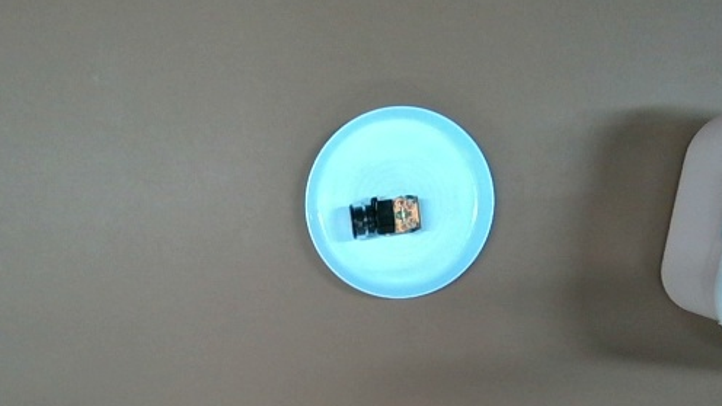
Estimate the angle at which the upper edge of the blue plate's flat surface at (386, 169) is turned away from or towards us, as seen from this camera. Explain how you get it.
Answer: Normal (right, down, forward): (0.03, -0.03, -1.00)
Result: away from us by 5 degrees
